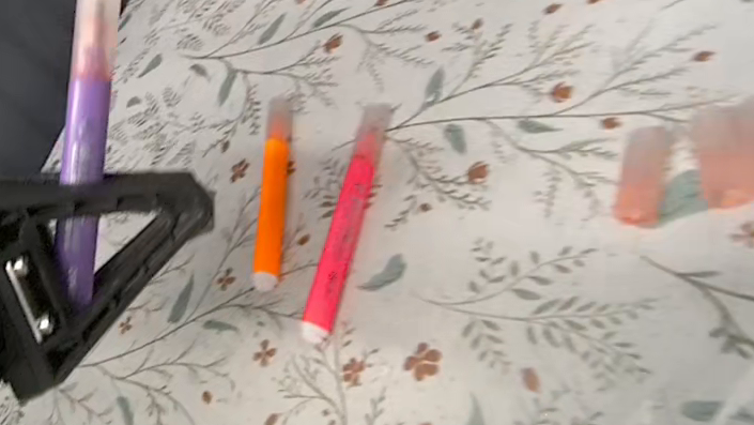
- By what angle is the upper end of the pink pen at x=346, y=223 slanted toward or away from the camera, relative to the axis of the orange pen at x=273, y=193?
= toward by 10°
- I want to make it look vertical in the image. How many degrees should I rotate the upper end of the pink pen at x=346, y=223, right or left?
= turn it left by 16°
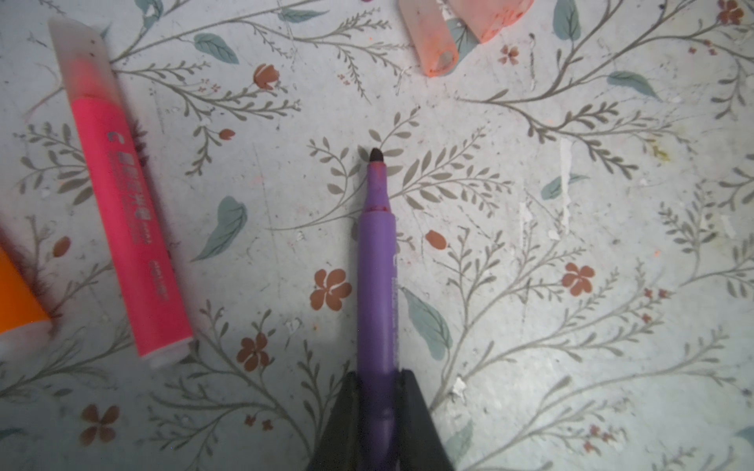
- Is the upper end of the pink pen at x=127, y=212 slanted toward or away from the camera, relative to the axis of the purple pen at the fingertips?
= away
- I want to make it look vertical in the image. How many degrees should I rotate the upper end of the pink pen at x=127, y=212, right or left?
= turn it right by 16°
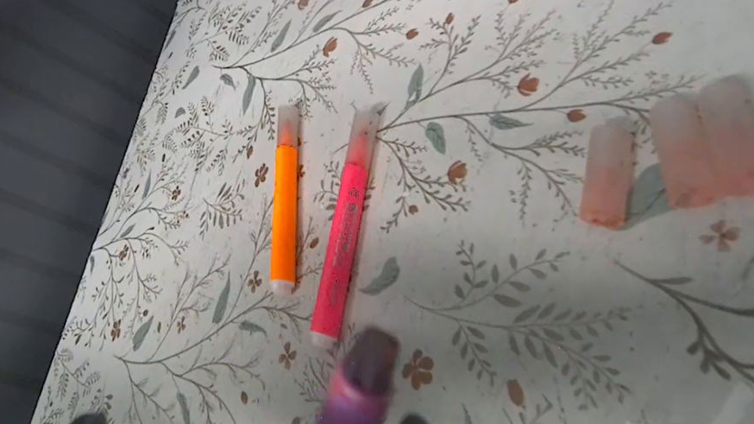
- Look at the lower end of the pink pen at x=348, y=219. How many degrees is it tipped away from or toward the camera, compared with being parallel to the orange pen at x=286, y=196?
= away by 13°
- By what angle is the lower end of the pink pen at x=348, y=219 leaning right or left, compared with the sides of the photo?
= left by 11°
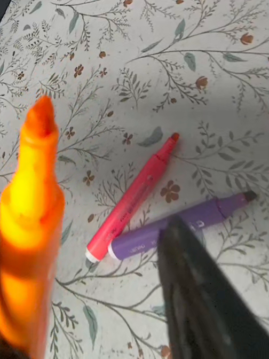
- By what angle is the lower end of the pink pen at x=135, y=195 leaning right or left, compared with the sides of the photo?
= left by 36°
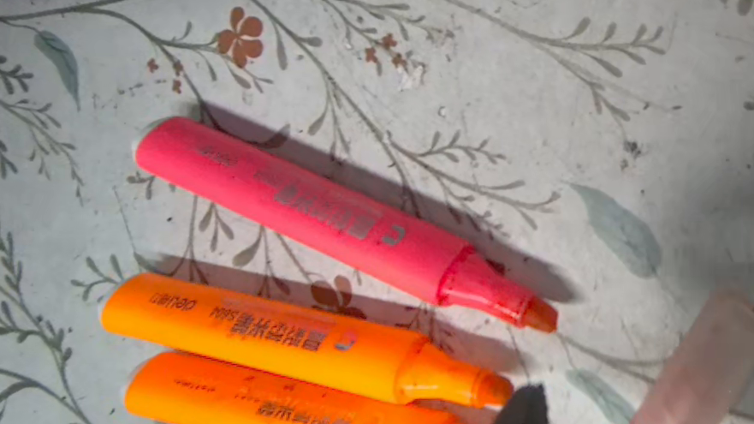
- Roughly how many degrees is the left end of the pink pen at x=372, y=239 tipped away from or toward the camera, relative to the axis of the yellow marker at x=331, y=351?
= toward by 6°
